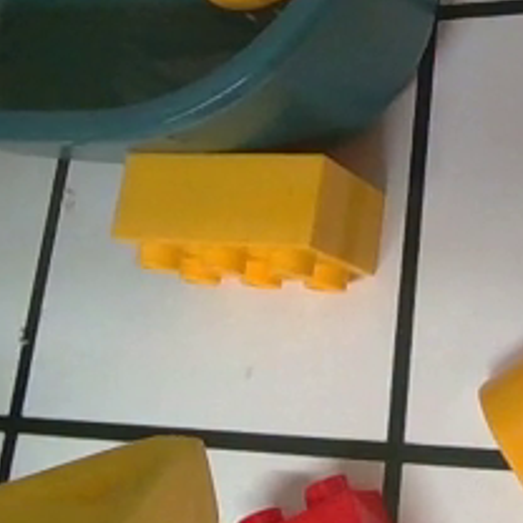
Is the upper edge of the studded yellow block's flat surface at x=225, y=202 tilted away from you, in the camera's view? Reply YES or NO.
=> YES
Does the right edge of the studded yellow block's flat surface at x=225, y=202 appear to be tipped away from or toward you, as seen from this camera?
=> Toward
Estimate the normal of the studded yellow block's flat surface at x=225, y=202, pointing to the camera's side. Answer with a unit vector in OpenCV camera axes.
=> [-0.51, -0.12, -0.85]
